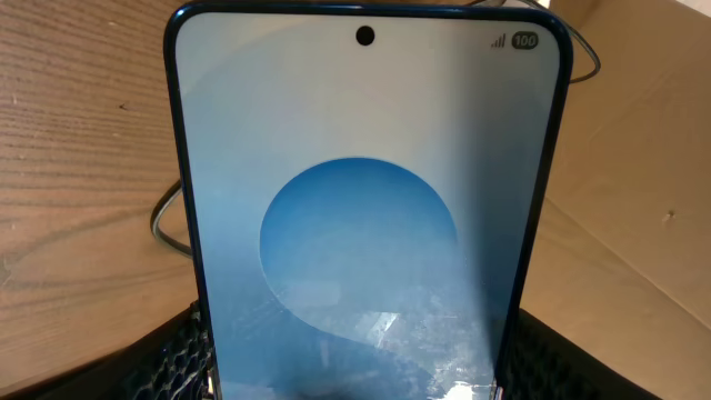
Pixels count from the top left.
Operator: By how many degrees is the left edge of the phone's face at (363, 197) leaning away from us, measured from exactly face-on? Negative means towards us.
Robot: 2
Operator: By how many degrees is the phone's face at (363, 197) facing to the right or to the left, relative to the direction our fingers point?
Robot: left by 2 deg
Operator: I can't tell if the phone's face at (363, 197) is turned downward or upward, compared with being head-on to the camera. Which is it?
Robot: down
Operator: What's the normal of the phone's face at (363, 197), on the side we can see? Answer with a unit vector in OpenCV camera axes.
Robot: x=-0.05, y=0.33, z=-0.94
